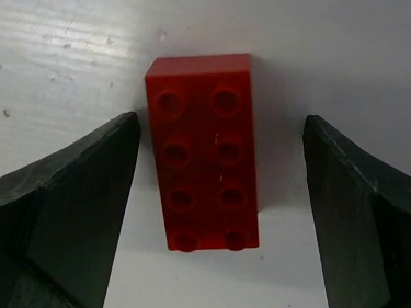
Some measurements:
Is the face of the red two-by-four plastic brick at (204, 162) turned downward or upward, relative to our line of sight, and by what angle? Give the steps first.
Normal (right, down, forward): x=-0.10, y=0.49, z=-0.87
Result: 30 degrees down.
